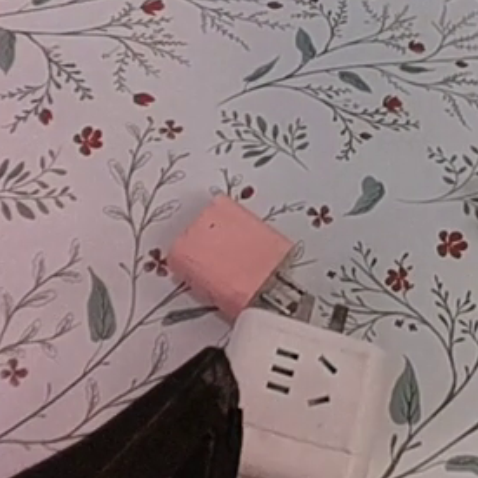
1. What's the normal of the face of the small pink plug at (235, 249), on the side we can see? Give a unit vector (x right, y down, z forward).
[0.00, -0.44, -0.90]
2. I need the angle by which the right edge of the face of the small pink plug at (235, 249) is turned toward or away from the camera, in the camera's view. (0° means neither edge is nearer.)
0°
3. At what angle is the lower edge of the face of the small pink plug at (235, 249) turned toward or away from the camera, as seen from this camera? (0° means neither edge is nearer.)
25° toward
